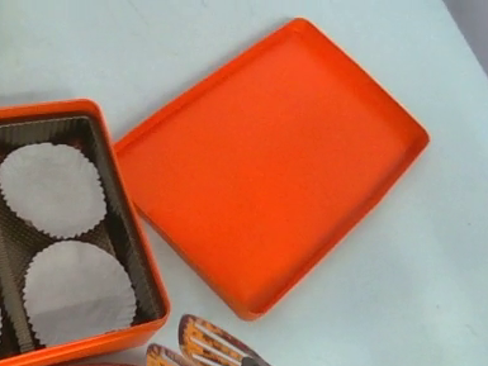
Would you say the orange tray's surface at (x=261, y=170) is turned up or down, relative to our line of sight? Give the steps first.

Normal (right, down, forward): [0.40, -0.51, -0.76]
Result: Up

